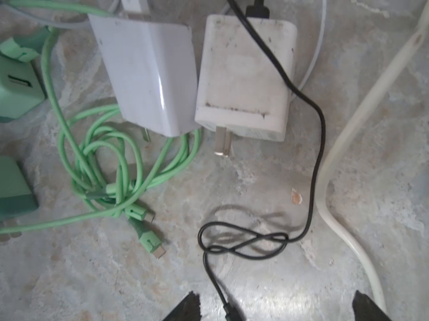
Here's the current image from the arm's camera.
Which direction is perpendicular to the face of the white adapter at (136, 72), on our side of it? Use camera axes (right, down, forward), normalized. [-0.57, 0.46, -0.68]
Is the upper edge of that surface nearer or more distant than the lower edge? Nearer
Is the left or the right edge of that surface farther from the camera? The left edge
